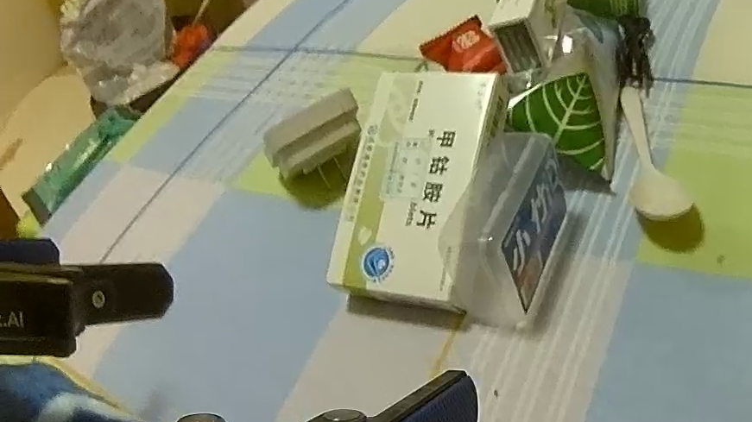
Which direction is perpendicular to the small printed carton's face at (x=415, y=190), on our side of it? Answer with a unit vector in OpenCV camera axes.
x=-0.47, y=-0.32, z=-0.83

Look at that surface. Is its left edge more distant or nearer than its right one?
More distant.

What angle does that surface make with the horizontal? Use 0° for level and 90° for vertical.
26 deg.

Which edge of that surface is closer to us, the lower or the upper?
Lower.

